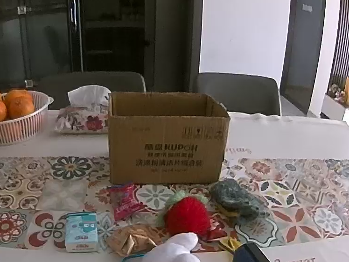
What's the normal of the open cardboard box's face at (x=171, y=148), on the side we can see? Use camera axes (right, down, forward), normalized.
(0.16, 0.44, -0.88)
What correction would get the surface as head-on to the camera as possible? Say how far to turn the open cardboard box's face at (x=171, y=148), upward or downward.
Turn it up by 30°
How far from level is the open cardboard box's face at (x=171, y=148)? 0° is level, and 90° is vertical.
89°
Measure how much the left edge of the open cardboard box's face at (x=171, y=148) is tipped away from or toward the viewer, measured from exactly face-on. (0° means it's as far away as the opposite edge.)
Toward by 10°
